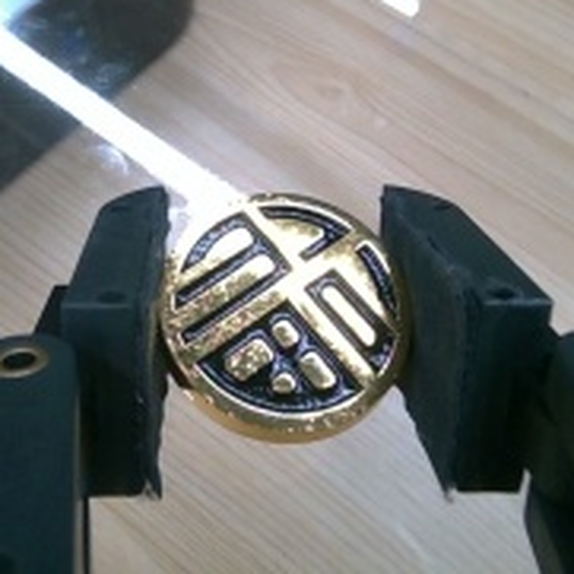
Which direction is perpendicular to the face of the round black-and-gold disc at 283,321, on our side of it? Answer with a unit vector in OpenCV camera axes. x=0.15, y=-0.33, z=-0.93
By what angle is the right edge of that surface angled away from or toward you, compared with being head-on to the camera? 9° away
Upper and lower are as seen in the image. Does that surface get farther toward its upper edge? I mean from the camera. yes
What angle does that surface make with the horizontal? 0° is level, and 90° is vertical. 4°
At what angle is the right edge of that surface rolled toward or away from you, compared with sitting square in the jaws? 3° away
